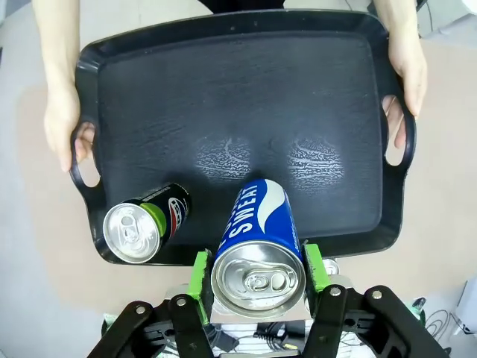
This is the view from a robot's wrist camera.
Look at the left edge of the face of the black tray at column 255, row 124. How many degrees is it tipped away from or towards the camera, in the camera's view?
0°.
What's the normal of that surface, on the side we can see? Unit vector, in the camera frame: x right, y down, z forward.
(-0.07, 0.14, -0.99)
